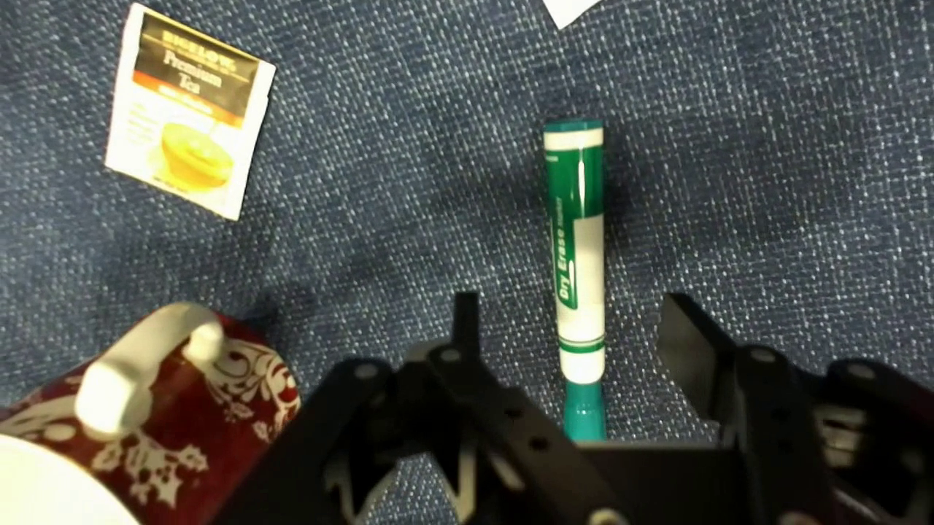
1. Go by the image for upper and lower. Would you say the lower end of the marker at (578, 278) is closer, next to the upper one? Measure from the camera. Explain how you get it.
Ends: lower (586, 440); upper (571, 120)
Axis, upper to lower (right, down, forward): x=0.12, y=0.92, z=0.36
Result: no
